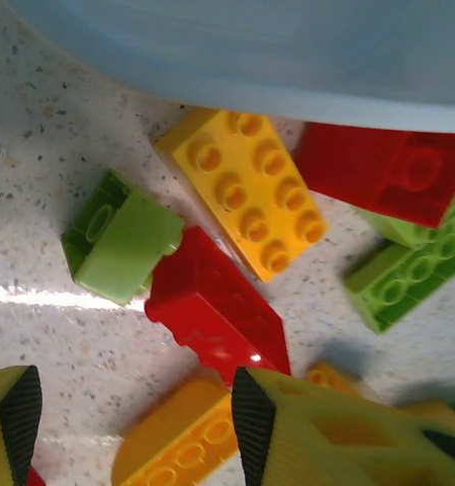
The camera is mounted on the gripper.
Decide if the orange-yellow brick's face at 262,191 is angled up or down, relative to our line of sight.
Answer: down
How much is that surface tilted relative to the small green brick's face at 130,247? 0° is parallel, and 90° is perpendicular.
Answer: 0°
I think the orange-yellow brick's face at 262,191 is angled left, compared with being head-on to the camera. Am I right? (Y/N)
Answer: N
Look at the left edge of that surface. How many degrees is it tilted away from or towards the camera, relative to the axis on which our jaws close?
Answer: 15° towards the camera
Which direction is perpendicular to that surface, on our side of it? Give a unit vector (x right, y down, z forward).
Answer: [0.45, 0.36, -0.81]
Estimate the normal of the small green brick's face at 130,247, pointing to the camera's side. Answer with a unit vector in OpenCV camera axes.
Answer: [0.45, 0.36, -0.82]
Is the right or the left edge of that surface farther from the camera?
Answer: the right edge
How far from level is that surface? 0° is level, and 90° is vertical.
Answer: 1°
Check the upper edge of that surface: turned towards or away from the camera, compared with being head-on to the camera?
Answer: towards the camera
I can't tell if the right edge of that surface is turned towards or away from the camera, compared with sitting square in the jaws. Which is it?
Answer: away from the camera
